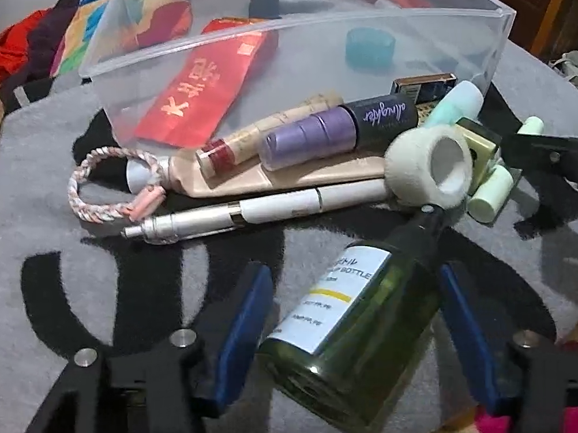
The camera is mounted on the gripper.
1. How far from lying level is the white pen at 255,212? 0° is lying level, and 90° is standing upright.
1°
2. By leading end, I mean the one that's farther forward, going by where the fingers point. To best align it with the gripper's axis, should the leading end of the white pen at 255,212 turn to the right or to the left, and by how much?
turn it to the left by 70°
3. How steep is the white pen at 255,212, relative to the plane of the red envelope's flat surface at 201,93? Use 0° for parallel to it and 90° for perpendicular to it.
5°
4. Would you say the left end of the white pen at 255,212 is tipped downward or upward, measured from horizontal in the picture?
downward
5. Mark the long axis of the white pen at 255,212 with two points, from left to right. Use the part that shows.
122,236 and 390,186
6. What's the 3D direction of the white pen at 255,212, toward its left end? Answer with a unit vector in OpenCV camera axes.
[-0.97, 0.19, -0.12]
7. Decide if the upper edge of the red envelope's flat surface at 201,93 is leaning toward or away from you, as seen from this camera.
toward me
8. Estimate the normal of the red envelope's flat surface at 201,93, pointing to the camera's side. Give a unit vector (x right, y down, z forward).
[0.31, 0.79, -0.52]
